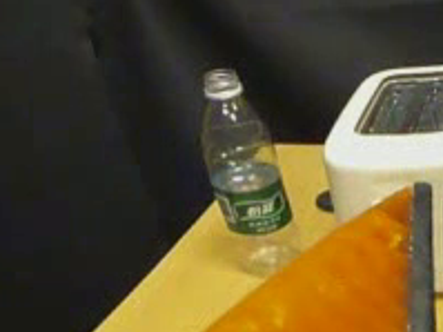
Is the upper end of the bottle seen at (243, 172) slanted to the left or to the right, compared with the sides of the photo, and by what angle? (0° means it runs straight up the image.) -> Left by 16°
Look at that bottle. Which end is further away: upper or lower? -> Lower
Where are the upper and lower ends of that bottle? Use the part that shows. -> (216, 69) and (276, 273)
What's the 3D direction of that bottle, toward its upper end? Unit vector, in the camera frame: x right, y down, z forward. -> [-0.21, -0.90, -0.38]
